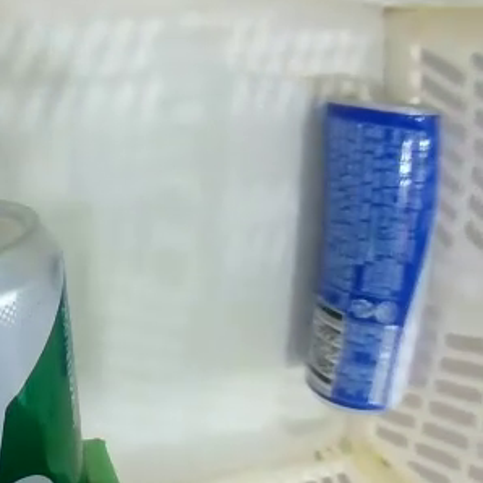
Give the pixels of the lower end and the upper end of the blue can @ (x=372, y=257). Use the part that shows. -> (x=345, y=408) and (x=382, y=104)
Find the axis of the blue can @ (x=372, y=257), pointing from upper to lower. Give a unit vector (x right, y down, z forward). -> (-0.06, 0.96, 0.27)
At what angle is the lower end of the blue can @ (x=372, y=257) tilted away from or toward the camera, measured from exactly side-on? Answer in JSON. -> {"direction": "away", "degrees": 16}
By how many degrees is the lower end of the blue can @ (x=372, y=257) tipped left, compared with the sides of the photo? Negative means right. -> 7
